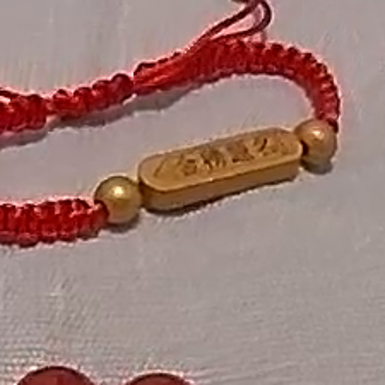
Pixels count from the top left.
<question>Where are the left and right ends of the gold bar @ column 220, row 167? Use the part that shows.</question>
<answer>column 140, row 191 and column 301, row 145</answer>
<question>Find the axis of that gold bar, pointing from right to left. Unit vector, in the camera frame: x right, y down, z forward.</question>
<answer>(-0.87, 0.26, -0.41)</answer>
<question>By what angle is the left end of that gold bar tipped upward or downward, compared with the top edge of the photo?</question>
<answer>16° downward</answer>
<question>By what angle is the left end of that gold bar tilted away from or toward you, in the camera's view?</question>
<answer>26° toward me</answer>
